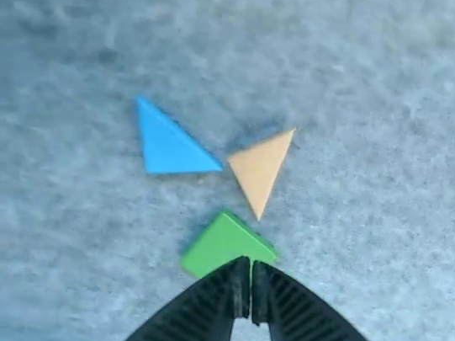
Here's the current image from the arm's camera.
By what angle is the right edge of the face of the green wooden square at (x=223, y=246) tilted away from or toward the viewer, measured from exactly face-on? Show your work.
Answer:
Normal (right, down, forward): (-0.07, 0.16, -0.98)
Result: 5° toward
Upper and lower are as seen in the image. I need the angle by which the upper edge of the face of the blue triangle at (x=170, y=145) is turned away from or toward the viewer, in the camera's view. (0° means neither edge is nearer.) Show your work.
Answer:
Normal (right, down, forward): (-0.03, 0.19, -0.98)
Result: 7° toward
